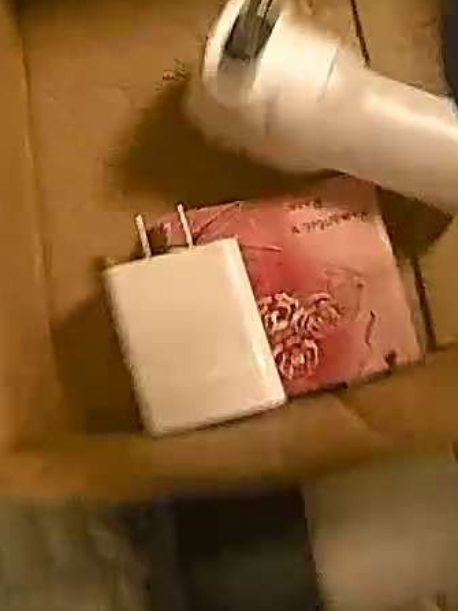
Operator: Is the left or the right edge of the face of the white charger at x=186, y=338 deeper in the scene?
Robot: Left
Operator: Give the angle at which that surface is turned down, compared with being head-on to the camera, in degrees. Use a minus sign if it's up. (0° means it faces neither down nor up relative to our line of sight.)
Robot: 3
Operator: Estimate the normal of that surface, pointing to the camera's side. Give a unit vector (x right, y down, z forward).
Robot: x=-0.11, y=0.02, z=-0.99
